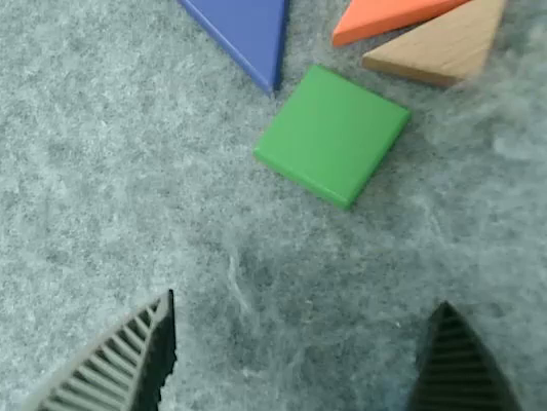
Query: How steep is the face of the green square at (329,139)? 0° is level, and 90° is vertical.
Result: 1°.
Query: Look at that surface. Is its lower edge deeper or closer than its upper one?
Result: Closer.
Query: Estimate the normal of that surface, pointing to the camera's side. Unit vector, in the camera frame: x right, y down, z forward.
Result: x=-0.12, y=-0.26, z=-0.96
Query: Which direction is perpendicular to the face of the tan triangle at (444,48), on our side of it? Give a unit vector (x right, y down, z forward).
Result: x=-0.12, y=-0.23, z=-0.96
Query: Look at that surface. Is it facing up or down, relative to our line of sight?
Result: Up.
